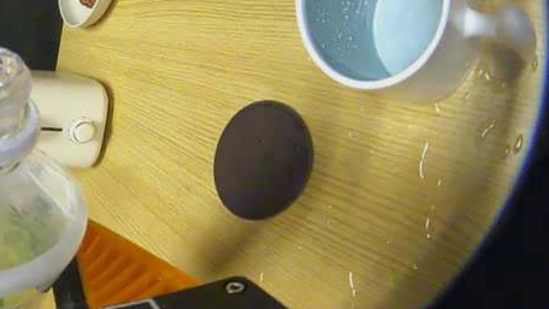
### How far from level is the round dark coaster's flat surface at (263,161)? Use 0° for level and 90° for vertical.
2°

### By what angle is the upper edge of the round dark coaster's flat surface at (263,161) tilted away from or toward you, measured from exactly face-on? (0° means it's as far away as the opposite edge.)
Away by 2°

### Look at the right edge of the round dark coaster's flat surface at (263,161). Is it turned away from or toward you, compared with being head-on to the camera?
Toward

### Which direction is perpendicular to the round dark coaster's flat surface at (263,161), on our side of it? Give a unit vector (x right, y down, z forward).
x=-0.57, y=-0.04, z=-0.82

